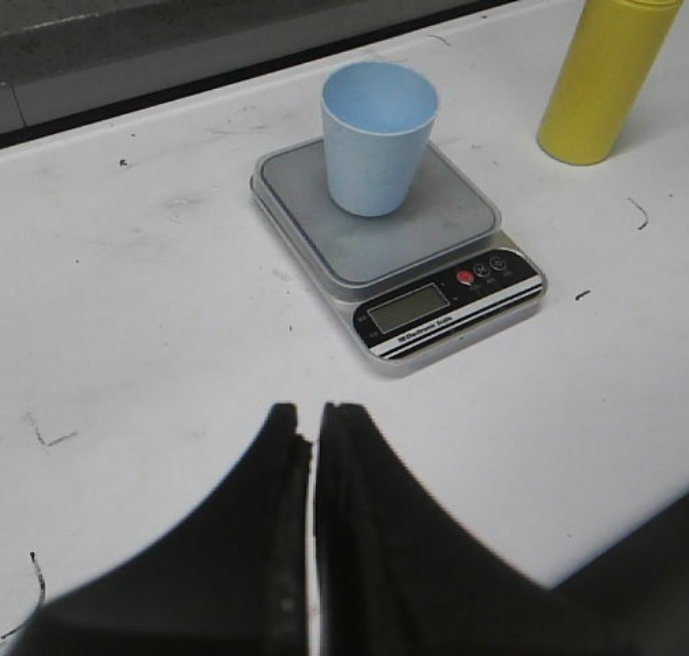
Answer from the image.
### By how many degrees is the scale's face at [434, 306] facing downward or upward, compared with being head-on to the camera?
33° upward

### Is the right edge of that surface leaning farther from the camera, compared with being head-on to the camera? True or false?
True

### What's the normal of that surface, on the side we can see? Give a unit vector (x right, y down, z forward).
x=0.14, y=-0.51, z=-0.85

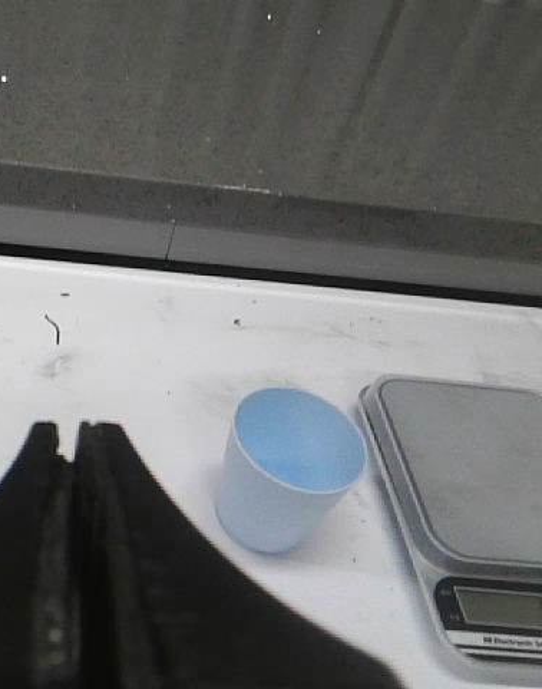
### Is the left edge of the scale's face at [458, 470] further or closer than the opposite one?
Closer

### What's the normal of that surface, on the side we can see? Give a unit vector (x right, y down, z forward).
x=0.27, y=-0.70, z=-0.66

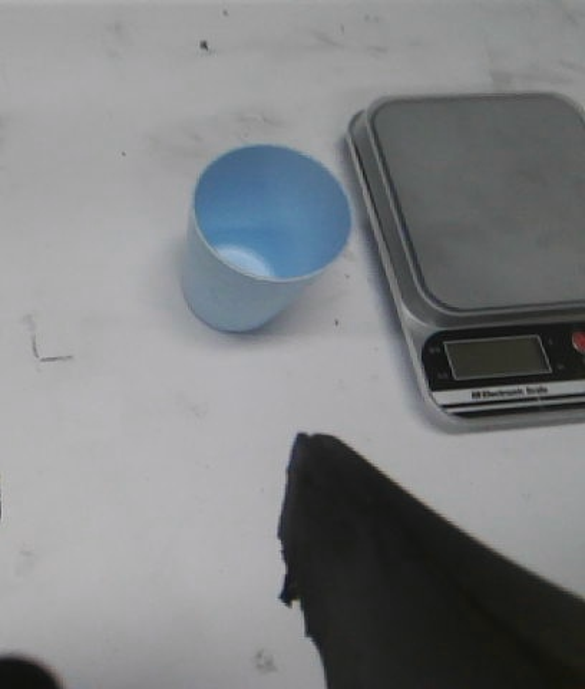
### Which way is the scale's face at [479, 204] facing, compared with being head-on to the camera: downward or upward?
Upward

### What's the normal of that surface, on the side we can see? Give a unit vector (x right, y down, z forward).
x=0.29, y=-0.37, z=-0.89

